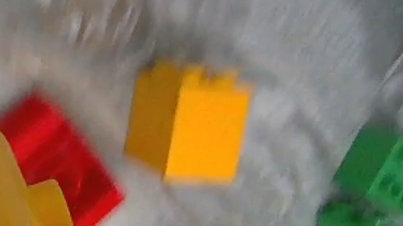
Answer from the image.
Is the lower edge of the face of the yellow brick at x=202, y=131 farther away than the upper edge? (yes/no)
yes
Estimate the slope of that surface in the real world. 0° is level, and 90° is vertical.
0 deg
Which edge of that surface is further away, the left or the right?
the right edge
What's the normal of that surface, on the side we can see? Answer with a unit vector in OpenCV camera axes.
(0.58, 0.20, -0.79)
